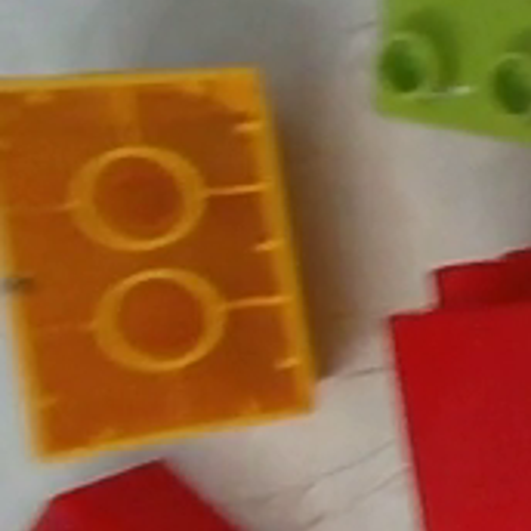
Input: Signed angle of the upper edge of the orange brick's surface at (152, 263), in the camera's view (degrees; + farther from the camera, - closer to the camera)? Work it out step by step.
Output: Normal (right, down, forward): (0.01, 0.07, -1.00)
Result: -4
